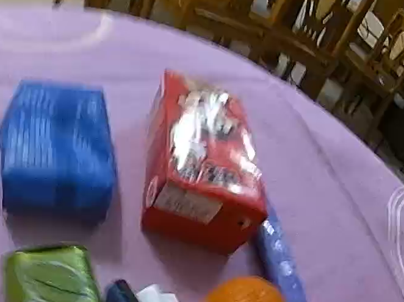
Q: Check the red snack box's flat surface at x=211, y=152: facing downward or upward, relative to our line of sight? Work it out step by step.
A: Normal (right, down, forward): x=0.46, y=-0.68, z=-0.57
Result: Upward.
